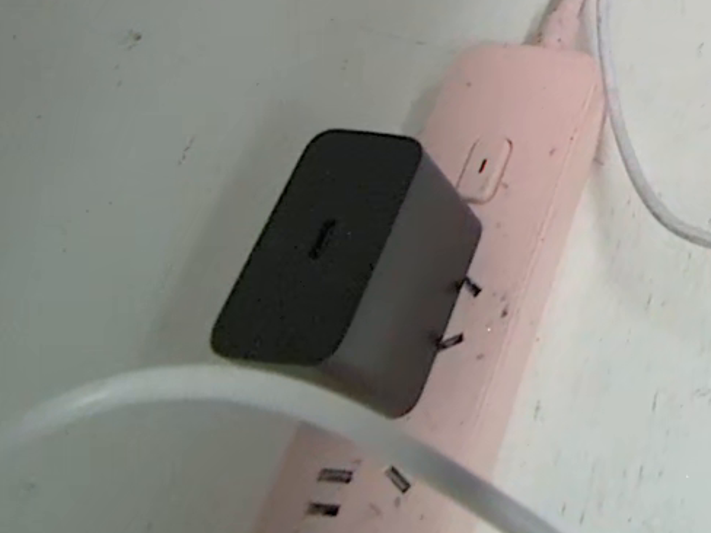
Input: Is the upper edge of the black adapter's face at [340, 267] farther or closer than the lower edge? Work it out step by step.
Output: Normal (right, down, forward): [-0.34, -0.34, -0.88]
Result: farther
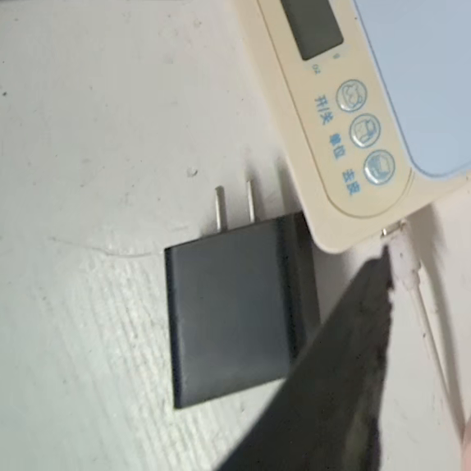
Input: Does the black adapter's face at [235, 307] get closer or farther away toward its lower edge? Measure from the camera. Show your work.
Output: Normal (right, down, forward): [-0.35, 0.07, -0.93]
Result: farther away
